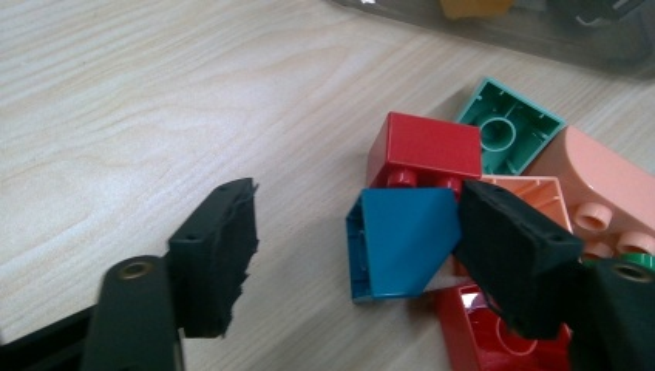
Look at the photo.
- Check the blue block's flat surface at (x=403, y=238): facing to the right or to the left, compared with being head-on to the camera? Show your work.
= Normal (right, down, forward): [0.08, -0.34, -0.94]
Result: to the right
